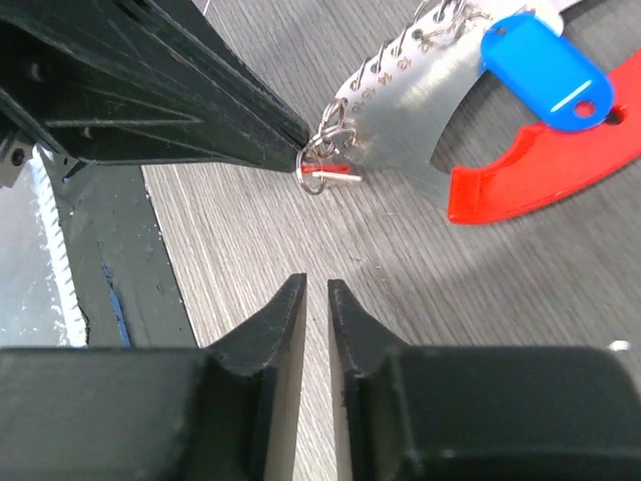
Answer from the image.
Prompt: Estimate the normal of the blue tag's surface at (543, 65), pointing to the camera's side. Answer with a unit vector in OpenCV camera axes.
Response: (-0.53, -0.03, -0.85)

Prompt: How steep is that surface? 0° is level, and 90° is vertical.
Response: 2°.

